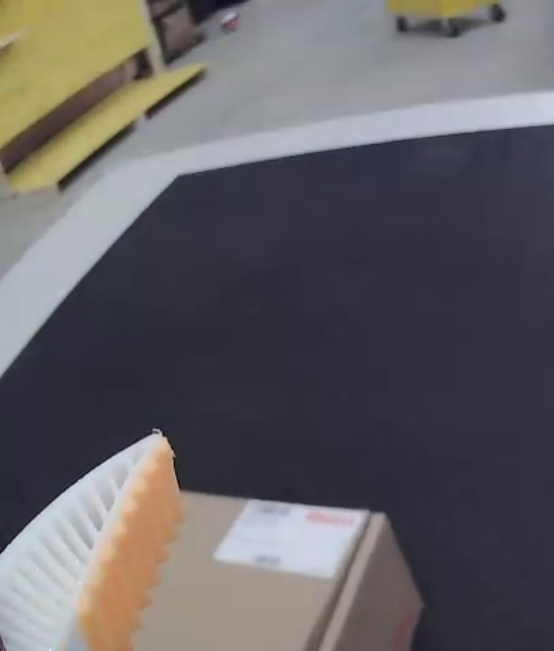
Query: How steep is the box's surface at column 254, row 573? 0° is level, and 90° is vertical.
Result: 1°
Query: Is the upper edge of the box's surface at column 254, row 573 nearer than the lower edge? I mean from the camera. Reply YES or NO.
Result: NO
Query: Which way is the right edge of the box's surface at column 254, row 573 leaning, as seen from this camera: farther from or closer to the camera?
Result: Closer to the camera
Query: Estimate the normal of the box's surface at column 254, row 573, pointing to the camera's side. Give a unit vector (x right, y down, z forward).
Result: x=-0.33, y=-0.81, z=-0.48
